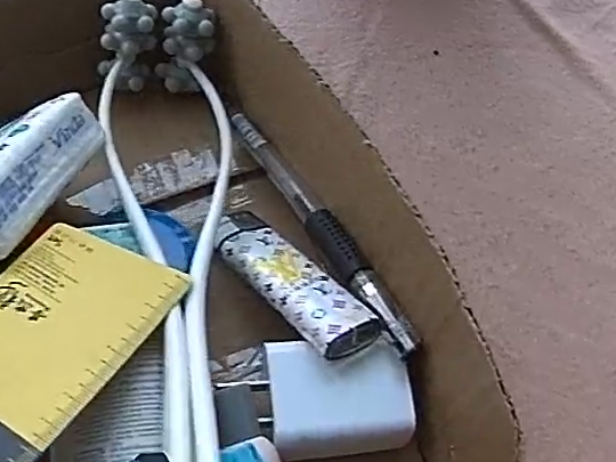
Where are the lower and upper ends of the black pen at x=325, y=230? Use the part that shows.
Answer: x=414, y=353 and x=229, y=113
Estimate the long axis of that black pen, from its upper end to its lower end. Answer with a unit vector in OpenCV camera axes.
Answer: x=0.49, y=0.62, z=-0.61
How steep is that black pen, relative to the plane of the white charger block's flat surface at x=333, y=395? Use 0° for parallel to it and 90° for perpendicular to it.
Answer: 14 deg.
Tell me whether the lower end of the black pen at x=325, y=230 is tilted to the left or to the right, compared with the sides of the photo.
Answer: Right.
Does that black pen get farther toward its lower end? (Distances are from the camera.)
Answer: No.
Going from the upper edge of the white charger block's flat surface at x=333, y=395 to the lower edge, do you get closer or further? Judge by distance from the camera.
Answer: Closer.
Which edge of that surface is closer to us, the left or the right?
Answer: Left.
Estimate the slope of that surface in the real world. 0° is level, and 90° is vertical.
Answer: 3 deg.
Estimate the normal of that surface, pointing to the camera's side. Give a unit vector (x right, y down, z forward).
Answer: x=0.13, y=-0.53, z=-0.84
